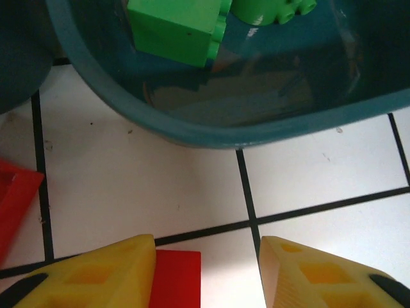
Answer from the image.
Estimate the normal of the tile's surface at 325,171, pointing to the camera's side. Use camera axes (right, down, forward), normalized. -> [0.14, -0.17, -0.98]
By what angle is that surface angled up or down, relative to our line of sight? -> 8 deg up
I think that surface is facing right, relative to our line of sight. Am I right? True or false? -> true
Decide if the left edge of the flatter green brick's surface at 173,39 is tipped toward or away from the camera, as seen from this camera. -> away from the camera
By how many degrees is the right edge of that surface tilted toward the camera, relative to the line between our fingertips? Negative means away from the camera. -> 12
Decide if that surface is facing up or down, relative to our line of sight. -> down
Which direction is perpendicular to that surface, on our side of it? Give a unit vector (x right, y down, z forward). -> [-0.20, 0.96, -0.21]
